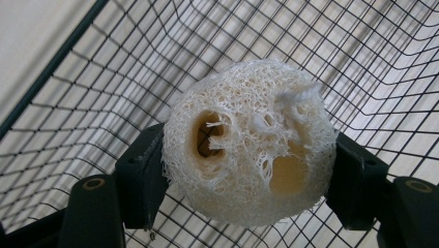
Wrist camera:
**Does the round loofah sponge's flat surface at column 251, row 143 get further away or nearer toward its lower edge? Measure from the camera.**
further away

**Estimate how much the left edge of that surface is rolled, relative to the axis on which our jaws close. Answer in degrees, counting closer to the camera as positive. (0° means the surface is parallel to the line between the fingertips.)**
-4

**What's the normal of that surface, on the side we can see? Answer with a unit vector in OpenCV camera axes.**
(-0.08, 0.17, -0.98)

